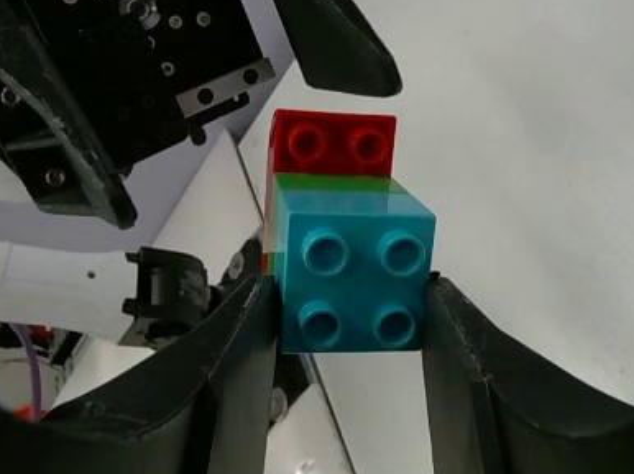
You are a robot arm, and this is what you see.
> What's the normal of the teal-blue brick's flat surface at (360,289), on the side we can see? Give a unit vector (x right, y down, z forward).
[0.03, 0.23, -0.97]
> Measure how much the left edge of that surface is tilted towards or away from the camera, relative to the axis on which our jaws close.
Towards the camera by 5°.
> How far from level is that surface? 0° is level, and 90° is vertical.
62°.
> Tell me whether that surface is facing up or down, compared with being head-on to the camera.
Down.
